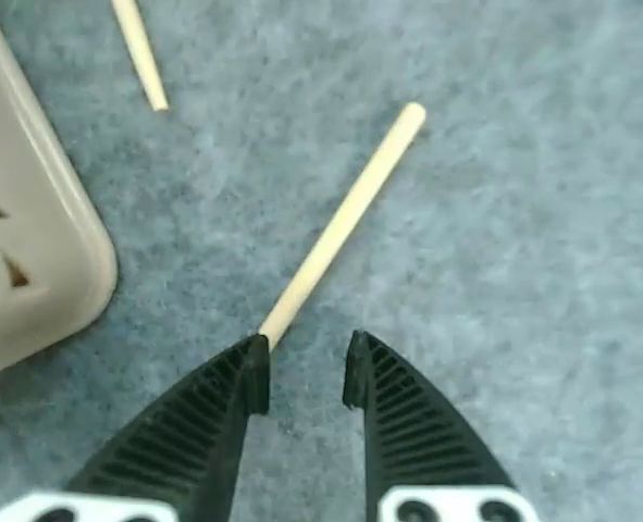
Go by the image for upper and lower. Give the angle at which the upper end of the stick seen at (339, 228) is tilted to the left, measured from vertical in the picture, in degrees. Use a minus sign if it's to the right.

-33

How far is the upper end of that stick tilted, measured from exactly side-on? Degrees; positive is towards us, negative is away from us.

7

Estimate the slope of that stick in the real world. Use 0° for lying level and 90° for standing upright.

3°.

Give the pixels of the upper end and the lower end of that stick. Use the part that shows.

(420, 105) and (262, 345)

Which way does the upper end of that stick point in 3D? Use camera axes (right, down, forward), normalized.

x=0.54, y=-0.82, z=-0.18

